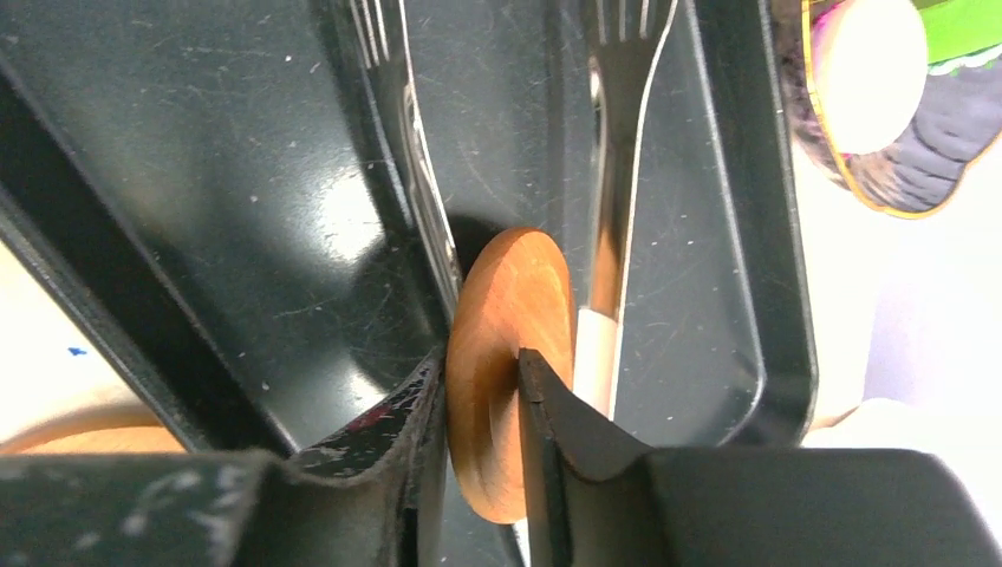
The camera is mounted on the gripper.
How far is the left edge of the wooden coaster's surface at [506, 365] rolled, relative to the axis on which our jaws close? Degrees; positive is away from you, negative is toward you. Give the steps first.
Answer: Normal (right, down, forward): [0.86, -0.02, -0.50]
Line between the fingertips: [1.00, 0.01, 0.01]
Result: -59
